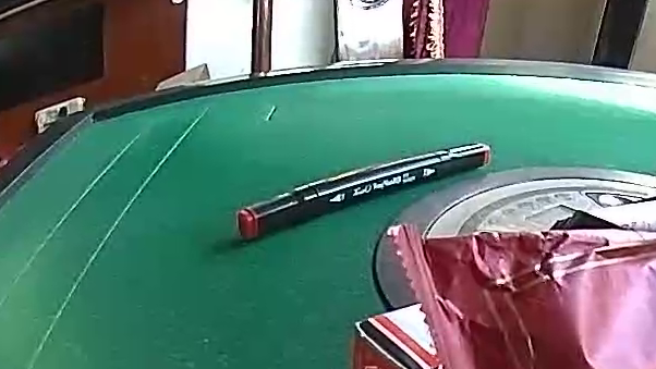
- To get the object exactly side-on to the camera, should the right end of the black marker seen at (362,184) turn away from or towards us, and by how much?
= turn it towards us by 32°
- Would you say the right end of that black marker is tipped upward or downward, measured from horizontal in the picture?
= upward
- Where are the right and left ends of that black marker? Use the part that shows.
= (491,152) and (237,227)
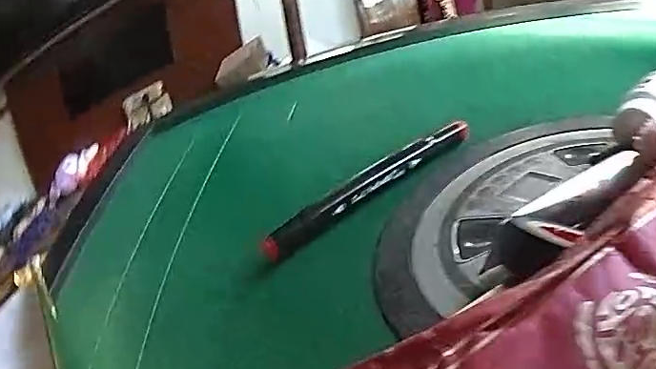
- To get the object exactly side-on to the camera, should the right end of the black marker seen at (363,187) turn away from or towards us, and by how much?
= turn it towards us by 23°
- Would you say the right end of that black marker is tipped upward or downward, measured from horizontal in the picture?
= upward
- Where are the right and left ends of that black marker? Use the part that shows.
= (467,125) and (265,256)
